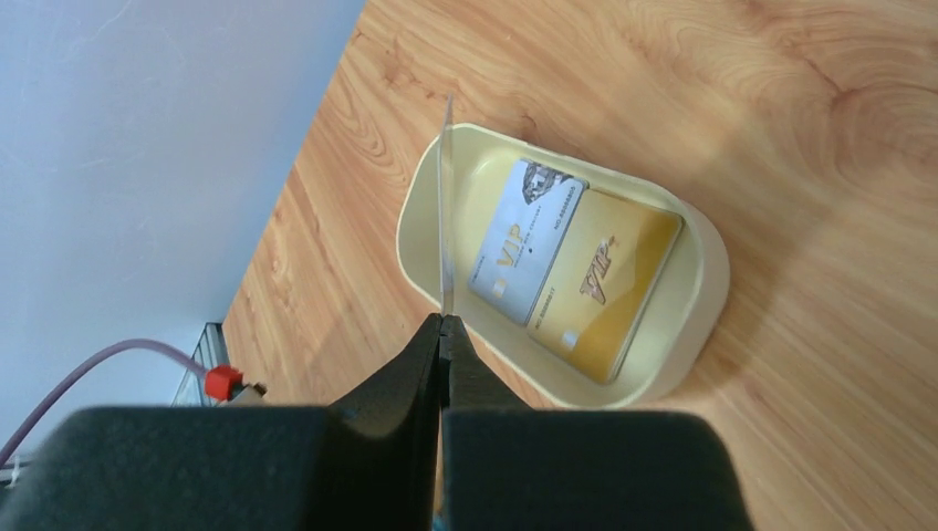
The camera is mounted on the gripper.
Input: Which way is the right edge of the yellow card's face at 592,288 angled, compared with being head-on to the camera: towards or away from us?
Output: towards
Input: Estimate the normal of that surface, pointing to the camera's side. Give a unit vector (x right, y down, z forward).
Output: (-0.71, -0.11, -0.69)
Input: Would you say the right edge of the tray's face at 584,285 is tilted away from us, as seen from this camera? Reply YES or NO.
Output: NO
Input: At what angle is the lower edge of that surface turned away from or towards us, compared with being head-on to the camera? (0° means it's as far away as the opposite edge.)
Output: towards by 5 degrees
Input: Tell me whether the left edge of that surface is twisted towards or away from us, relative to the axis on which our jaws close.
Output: away
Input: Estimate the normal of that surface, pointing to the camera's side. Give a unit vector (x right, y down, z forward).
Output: (-0.69, -0.10, -0.72)
